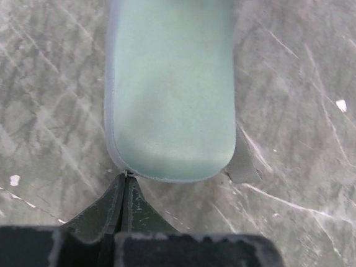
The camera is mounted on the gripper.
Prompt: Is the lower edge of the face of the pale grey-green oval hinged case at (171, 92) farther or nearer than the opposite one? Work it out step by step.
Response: Normal (right, down, forward): x=0.23, y=-0.29, z=-0.93
Result: nearer

